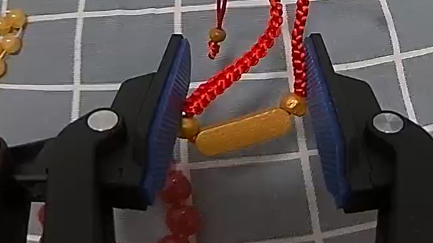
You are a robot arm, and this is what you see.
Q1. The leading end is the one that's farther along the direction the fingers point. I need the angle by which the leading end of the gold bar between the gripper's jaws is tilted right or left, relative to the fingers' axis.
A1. right by 74 degrees

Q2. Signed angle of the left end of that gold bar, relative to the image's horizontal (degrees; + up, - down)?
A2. -17

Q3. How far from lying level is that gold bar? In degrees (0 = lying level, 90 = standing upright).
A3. 2 degrees

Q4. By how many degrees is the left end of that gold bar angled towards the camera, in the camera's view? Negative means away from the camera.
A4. 4

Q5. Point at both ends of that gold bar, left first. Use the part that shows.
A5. x=196, y=146 and x=291, y=116

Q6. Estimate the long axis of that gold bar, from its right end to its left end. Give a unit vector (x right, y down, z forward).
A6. [-0.96, 0.29, -0.01]

